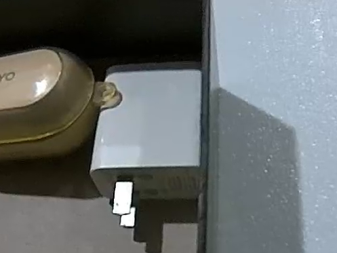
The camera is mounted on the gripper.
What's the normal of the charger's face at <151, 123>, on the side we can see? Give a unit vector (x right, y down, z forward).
x=-0.13, y=-0.52, z=-0.84
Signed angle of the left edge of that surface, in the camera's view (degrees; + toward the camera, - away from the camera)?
-11
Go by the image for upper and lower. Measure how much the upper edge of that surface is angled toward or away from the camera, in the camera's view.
Away by 32°
